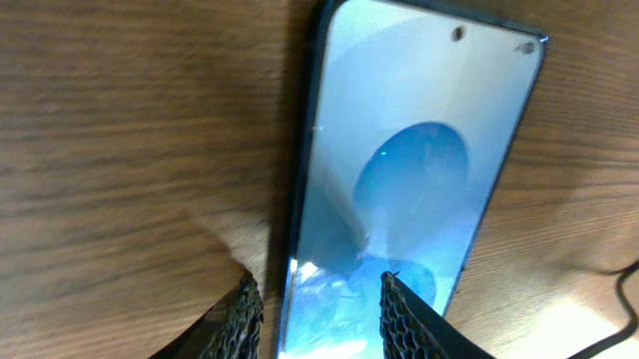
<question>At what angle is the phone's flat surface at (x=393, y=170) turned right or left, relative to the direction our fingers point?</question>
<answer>Right by 25°.</answer>
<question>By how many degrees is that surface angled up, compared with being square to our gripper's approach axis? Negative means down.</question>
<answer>-1</answer>
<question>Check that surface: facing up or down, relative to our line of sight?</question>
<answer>Down.</answer>
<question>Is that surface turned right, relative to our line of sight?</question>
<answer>Yes.</answer>
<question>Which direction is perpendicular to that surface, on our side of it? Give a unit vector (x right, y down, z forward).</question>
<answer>(0.42, 0.41, -0.81)</answer>
